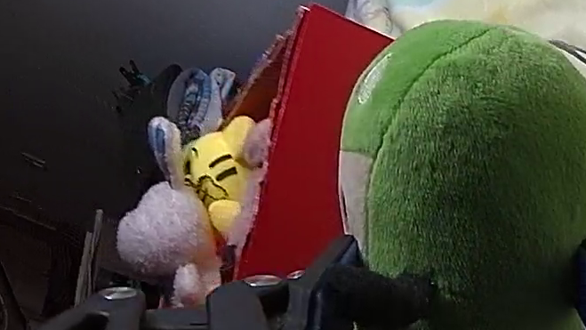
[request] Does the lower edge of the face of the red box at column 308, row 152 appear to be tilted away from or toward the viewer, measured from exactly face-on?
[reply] Toward.
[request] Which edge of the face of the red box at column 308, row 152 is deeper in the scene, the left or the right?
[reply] Right.
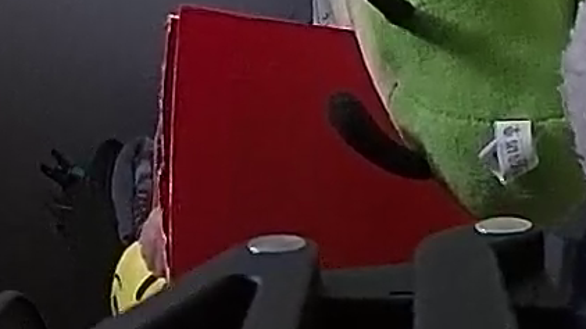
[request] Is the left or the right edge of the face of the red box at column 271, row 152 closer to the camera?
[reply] Left.
